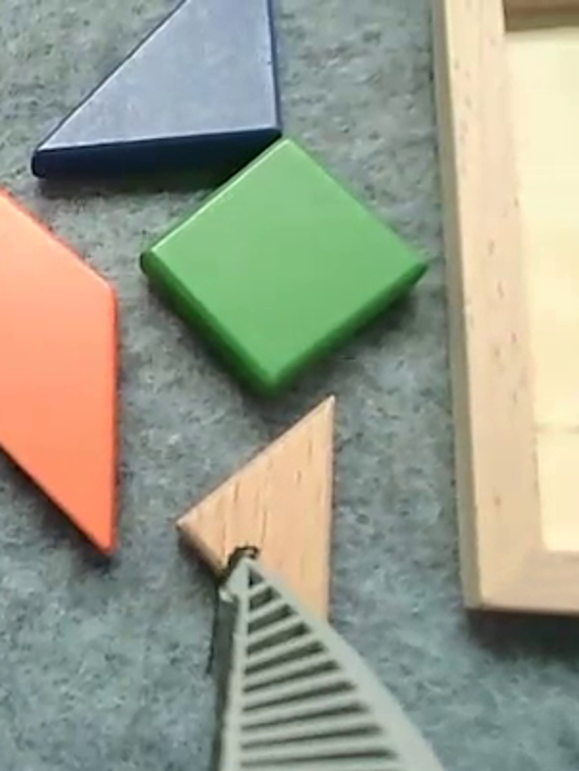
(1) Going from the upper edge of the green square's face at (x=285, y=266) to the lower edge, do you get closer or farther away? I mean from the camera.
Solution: Closer.
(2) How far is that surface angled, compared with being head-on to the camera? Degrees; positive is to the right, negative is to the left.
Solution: 8
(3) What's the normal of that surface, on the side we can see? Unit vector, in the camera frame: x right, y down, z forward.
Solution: x=0.14, y=-0.30, z=-0.94
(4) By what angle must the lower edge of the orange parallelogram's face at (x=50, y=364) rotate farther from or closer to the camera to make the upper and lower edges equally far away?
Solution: Turn it 19 degrees farther from the camera.
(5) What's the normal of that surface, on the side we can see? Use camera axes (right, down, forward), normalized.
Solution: x=0.12, y=-0.30, z=-0.95
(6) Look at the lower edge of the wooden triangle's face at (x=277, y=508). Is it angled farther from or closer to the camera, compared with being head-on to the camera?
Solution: Closer to the camera.
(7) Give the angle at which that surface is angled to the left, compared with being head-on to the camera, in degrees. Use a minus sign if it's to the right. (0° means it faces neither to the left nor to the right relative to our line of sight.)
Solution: -8
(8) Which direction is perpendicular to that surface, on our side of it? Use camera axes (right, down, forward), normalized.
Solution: x=0.15, y=-0.31, z=-0.94
